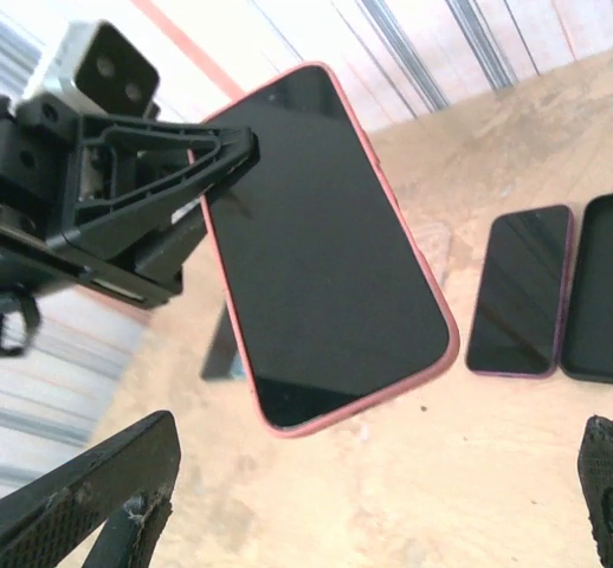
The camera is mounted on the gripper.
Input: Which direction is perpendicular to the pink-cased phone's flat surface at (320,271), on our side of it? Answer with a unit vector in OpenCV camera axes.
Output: (-0.41, -0.33, -0.85)
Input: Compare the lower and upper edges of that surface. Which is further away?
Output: Upper.
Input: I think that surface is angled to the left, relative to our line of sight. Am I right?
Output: Yes.
